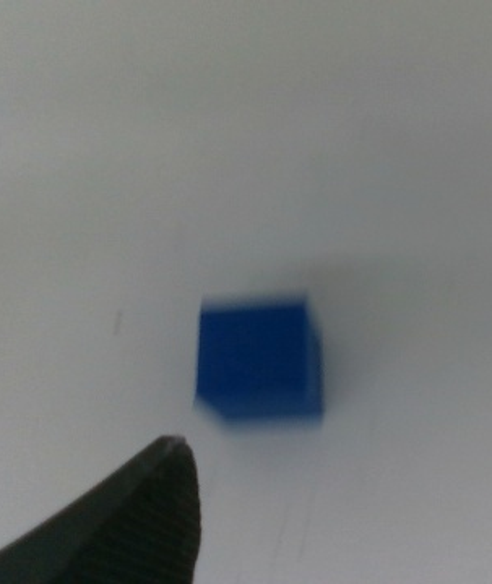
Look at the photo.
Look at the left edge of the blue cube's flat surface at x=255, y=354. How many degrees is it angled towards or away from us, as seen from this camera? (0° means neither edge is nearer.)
away from us by 15 deg

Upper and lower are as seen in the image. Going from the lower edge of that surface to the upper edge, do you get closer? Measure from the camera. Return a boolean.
false

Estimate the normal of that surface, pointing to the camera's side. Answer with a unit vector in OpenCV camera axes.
(-0.26, -0.44, -0.86)

